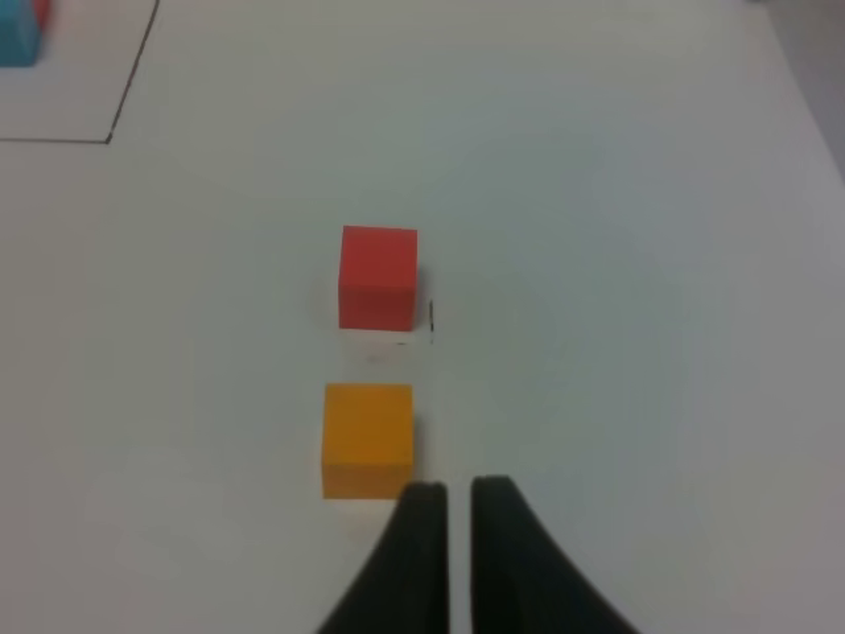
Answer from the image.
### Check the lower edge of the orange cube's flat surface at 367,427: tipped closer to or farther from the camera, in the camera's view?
closer

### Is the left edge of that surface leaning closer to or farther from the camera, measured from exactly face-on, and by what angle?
1 deg closer

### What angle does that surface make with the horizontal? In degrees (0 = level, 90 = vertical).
2 deg

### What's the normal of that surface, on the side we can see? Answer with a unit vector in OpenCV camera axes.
[0.08, -0.60, -0.80]

